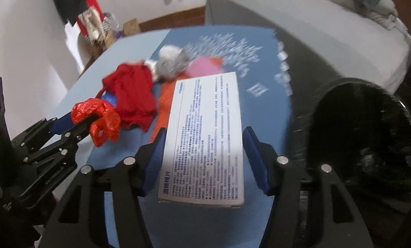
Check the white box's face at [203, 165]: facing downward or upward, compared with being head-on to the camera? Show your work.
Normal (right, down, forward): (-0.18, -0.39, -0.90)
Result: Upward.

